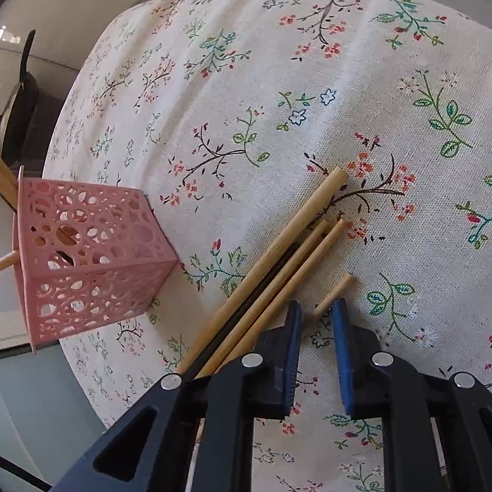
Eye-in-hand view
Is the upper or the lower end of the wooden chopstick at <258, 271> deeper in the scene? the lower end
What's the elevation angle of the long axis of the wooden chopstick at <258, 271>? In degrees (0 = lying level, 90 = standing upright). 1°
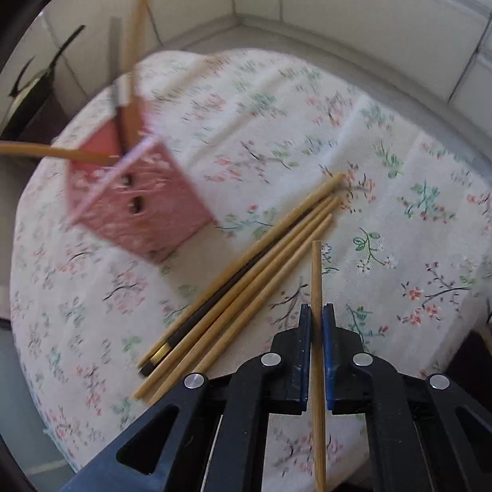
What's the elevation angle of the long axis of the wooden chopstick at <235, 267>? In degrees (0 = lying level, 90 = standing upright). 0°
